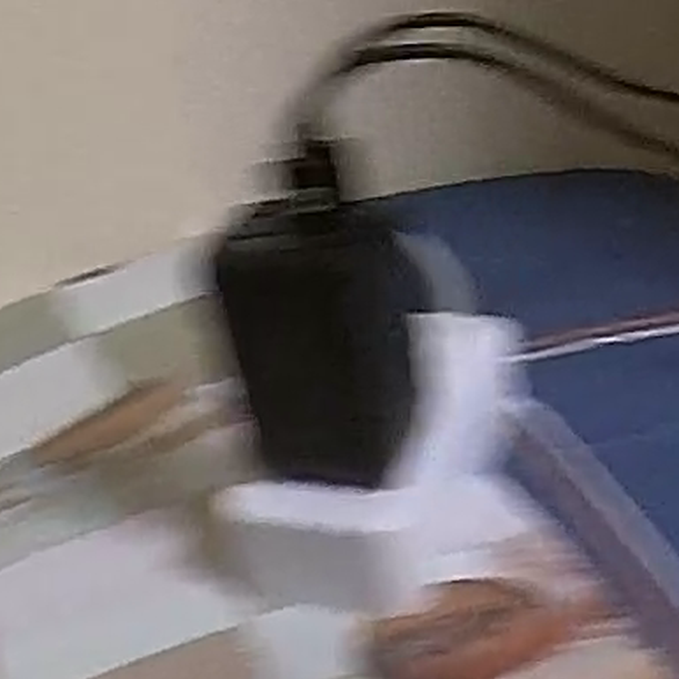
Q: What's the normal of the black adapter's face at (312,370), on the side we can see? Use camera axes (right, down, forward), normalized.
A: [-0.25, 0.50, -0.83]
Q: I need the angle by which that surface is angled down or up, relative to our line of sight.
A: 33 degrees down.
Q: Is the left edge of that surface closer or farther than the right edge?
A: Farther.
